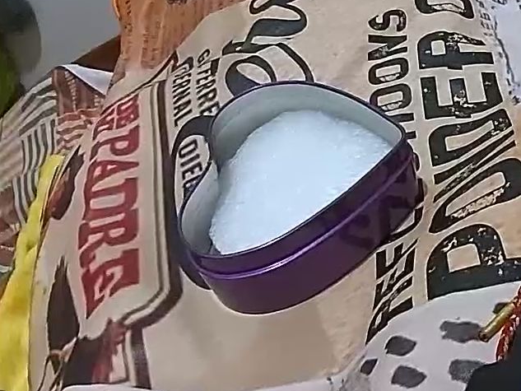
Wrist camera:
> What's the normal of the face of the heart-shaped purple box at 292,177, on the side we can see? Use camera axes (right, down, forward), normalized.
[-0.40, -0.66, -0.64]
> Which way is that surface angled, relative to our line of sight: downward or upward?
up
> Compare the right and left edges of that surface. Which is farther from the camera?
the left edge
